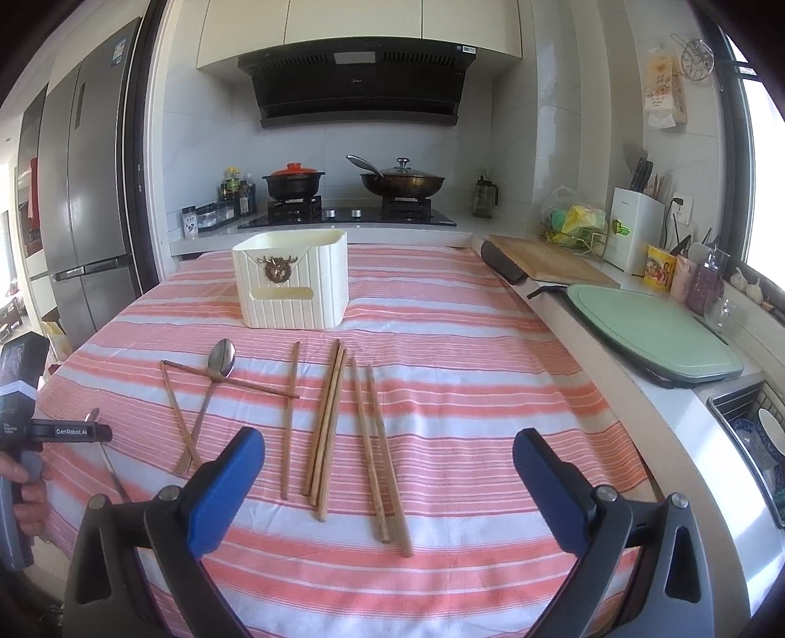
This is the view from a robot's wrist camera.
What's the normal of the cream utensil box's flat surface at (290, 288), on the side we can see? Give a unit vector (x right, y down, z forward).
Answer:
(-0.01, 0.47, -0.88)
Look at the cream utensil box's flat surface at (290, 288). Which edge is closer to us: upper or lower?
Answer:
upper
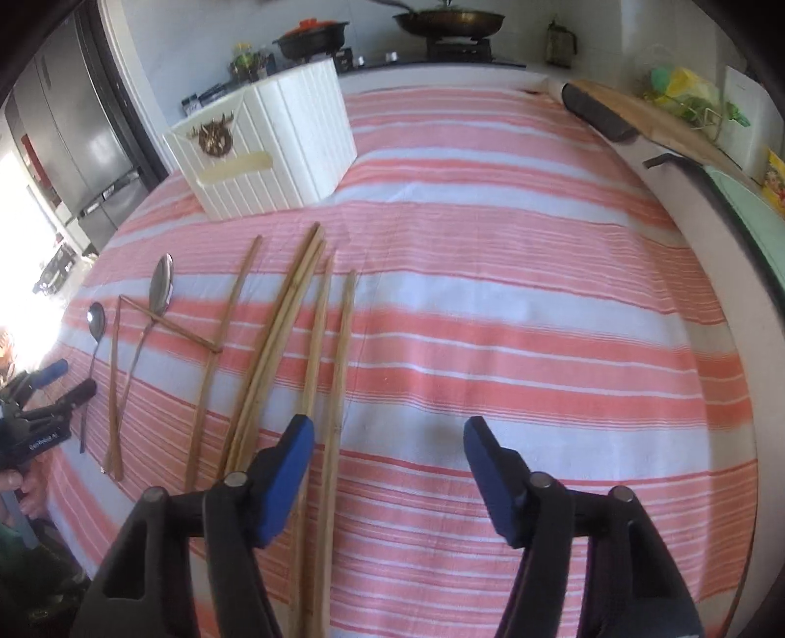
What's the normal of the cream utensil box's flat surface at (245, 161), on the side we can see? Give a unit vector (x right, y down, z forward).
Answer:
(-0.18, 0.82, -0.54)
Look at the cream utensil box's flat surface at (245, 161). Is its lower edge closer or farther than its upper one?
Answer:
farther
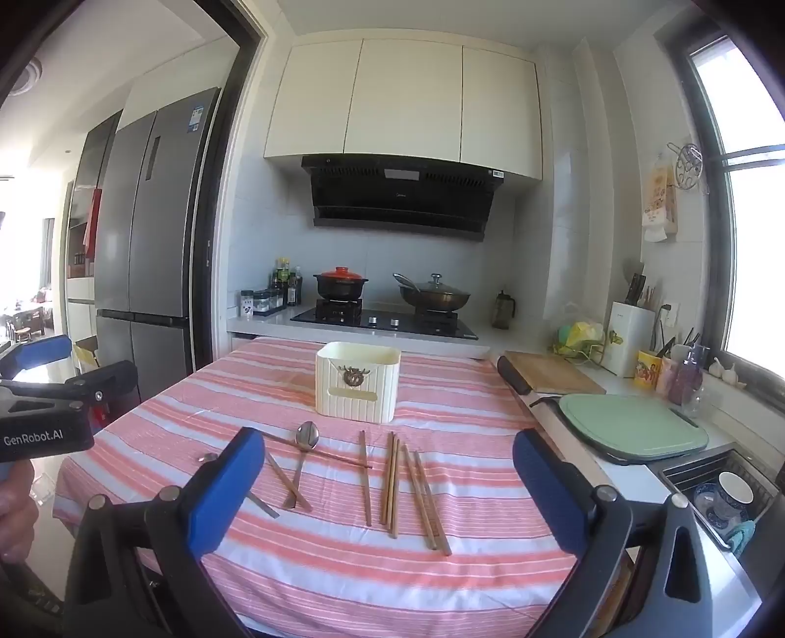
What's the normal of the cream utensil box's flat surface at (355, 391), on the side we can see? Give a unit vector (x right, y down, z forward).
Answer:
(-0.08, 0.18, -0.98)
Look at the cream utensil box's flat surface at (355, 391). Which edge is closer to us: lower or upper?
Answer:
upper
